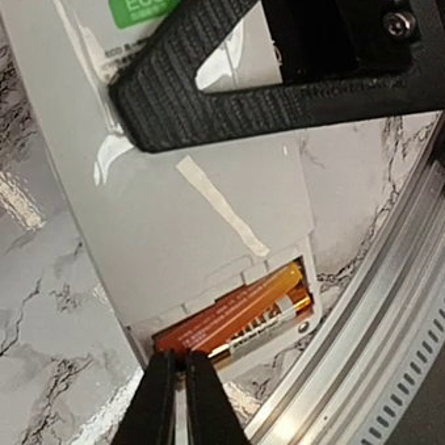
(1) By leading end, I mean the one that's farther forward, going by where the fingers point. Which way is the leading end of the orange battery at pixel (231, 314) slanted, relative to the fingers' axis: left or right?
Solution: right
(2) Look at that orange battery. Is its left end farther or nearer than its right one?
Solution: nearer
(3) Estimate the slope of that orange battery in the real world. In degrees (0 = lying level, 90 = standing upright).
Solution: 2 degrees
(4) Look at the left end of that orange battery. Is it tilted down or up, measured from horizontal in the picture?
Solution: down
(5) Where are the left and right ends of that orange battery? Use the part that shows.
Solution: (159, 355) and (301, 270)
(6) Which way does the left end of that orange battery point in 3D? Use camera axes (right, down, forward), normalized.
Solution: x=-0.83, y=0.45, z=-0.33
